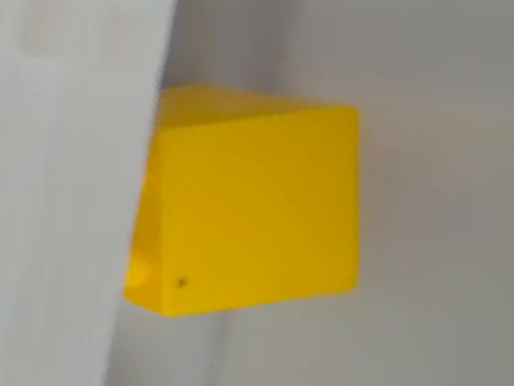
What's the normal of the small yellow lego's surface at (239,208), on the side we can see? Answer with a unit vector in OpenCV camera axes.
x=0.71, y=0.19, z=-0.68
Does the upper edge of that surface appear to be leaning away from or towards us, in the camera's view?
towards us
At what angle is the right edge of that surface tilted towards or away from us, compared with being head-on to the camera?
away from us by 45°
